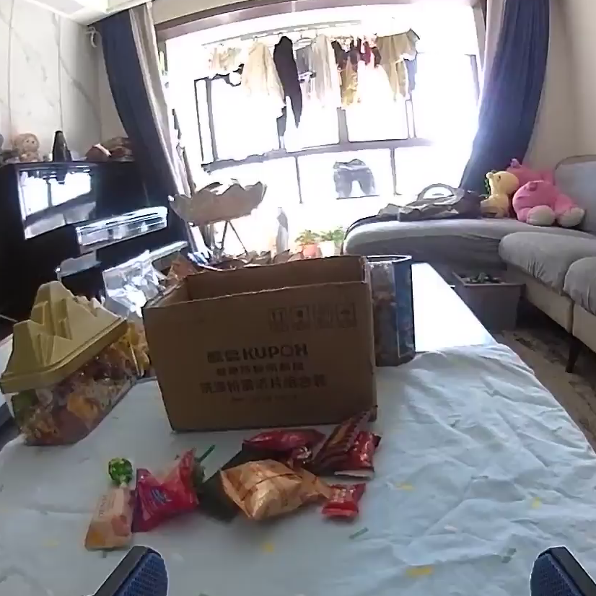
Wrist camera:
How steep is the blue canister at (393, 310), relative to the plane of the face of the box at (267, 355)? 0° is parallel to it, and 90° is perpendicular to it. 6 degrees
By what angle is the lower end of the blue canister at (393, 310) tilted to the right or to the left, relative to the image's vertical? 3 degrees to the right
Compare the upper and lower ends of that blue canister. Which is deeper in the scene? The lower end
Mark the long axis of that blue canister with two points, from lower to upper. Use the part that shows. (396, 366) and (391, 254)
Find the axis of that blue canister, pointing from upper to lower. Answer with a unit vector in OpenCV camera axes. x=0.11, y=0.98, z=0.16
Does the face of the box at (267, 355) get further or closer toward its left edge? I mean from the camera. Further
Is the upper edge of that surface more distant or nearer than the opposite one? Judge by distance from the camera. Nearer
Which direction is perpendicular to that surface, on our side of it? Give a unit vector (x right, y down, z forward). x=-0.13, y=0.28, z=-0.95
